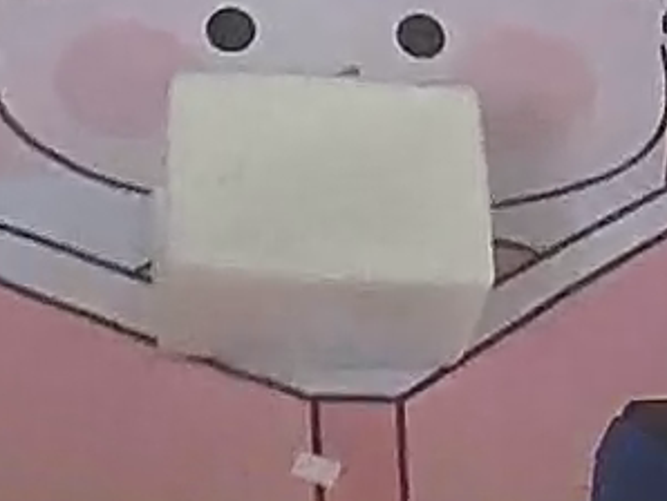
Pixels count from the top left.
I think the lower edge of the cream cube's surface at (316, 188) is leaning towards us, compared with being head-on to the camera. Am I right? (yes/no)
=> yes
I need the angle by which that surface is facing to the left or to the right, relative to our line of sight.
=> right by 6°
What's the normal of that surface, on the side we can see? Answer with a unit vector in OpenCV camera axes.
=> x=0.10, y=-0.49, z=-0.87
